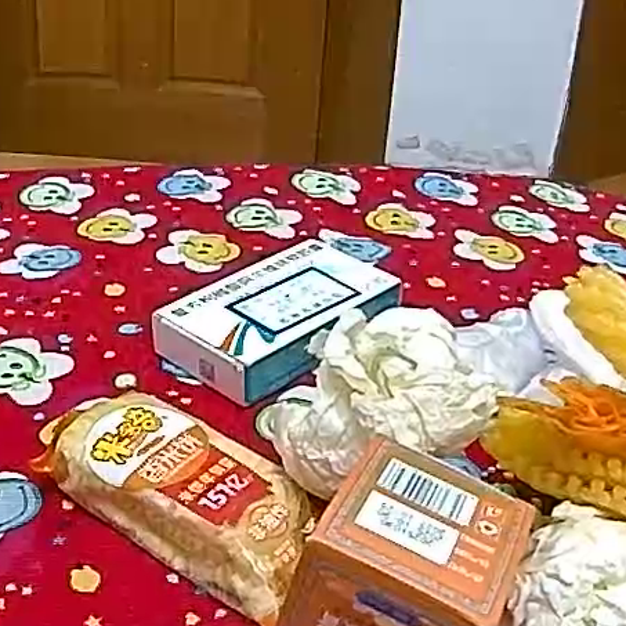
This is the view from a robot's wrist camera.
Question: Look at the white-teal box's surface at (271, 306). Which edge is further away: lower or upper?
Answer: The upper edge.

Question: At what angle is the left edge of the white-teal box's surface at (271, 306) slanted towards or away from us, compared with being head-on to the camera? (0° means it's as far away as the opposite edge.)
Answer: 4° towards us.

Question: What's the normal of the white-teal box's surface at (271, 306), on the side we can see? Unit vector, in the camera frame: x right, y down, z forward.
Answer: x=0.06, y=-0.84, z=-0.53

